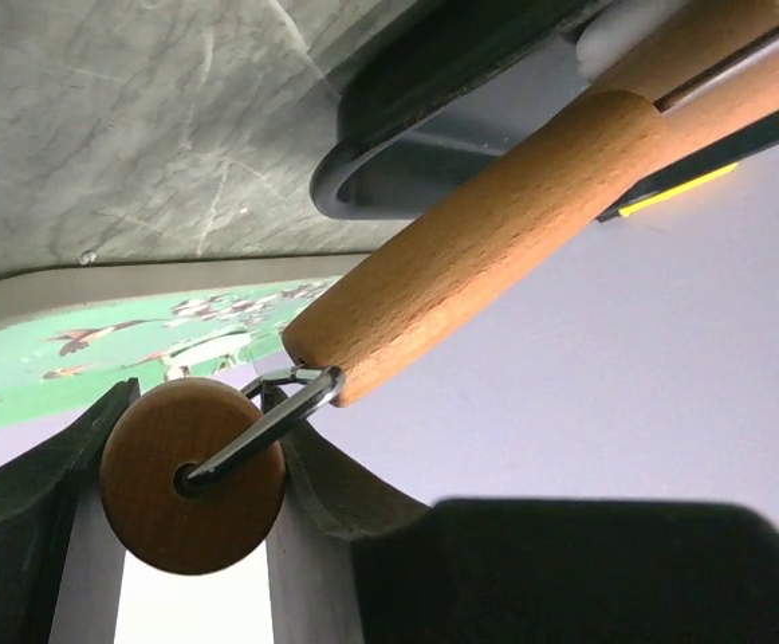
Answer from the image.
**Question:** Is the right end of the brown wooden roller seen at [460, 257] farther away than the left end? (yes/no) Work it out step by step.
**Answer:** Ends: right [653, 106]; left [307, 376]
Axis, left to right (right, down, forward): (0.75, -0.60, 0.27)
Result: Yes.

